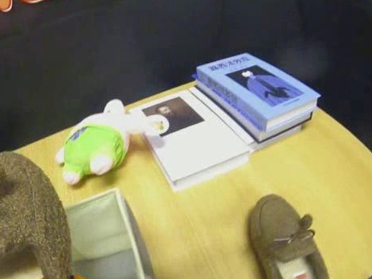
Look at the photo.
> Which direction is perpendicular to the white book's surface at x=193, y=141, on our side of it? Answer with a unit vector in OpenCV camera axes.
(-0.06, -0.75, -0.66)
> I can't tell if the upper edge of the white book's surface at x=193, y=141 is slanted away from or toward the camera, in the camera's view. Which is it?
Away
